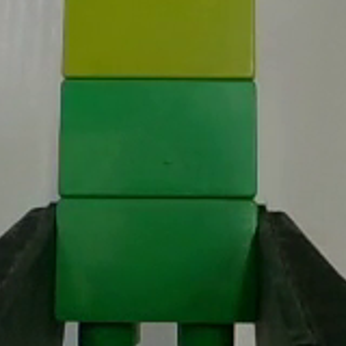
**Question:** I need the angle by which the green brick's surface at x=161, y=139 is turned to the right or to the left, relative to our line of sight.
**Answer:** Left by 1°.

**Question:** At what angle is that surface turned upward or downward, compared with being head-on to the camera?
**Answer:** Up by 9°.

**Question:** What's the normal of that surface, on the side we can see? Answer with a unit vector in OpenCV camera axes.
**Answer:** [0.00, -0.12, -0.99]

